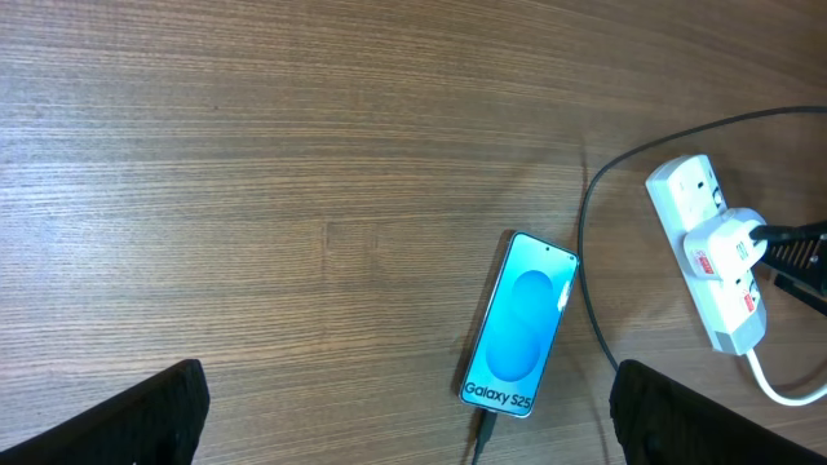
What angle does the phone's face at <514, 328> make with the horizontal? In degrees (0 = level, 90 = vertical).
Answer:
2°.
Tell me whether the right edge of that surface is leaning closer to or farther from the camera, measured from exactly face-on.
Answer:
Farther from the camera.
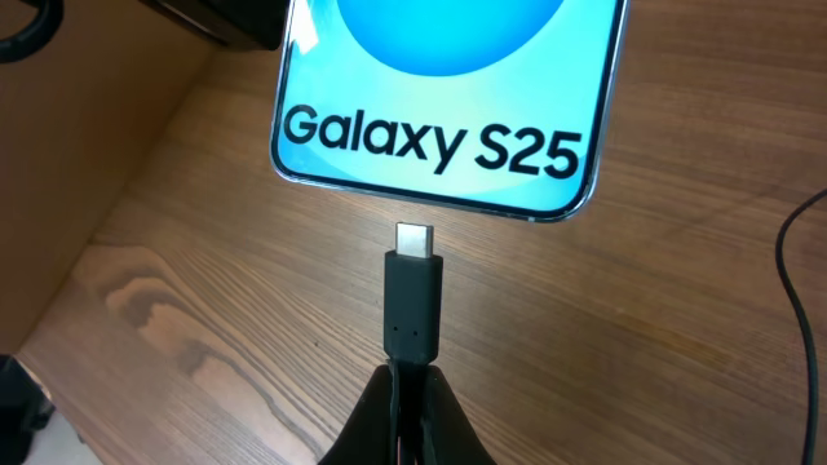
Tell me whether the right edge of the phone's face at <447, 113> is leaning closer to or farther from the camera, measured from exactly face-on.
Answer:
Closer to the camera.
